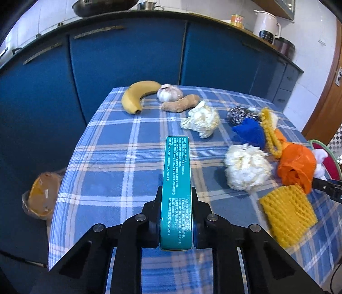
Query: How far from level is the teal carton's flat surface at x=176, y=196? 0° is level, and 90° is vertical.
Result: 4°.
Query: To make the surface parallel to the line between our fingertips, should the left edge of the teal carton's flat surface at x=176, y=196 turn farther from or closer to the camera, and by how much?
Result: Turn it 2° farther from the camera.
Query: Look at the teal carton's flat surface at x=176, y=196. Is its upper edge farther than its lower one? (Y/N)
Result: Y
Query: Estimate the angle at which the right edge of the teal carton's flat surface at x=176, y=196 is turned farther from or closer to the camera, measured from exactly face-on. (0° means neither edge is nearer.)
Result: 2° farther from the camera.
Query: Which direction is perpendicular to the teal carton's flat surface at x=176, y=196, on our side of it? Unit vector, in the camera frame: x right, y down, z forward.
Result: (0.00, -0.67, -0.74)
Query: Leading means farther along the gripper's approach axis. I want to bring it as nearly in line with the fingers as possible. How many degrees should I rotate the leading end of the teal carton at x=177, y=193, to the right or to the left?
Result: Turn it 1° to the left.
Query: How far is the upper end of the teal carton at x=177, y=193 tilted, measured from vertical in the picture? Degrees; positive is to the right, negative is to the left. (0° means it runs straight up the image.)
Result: 1
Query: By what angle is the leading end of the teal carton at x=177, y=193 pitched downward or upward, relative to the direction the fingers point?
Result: 35° upward.
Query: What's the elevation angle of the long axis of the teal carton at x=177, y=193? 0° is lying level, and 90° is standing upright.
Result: 3°.
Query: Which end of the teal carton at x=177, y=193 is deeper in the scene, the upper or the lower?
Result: The upper end.
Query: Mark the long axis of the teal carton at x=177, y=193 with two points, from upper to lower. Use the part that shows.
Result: x=178, y=136 and x=176, y=250
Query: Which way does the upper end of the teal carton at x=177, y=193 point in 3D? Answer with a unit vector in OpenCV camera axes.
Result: (0.04, -0.74, 0.67)
